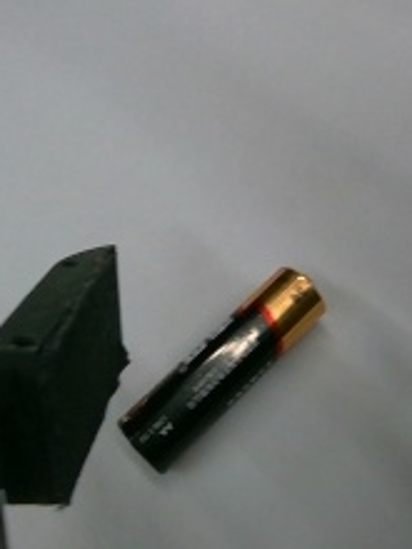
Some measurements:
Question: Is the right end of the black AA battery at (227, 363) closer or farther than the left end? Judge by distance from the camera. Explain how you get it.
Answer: Ends: right (311, 280); left (138, 452)
Axis, left to right (right, down, forward): x=0.72, y=-0.65, z=0.26
Result: farther

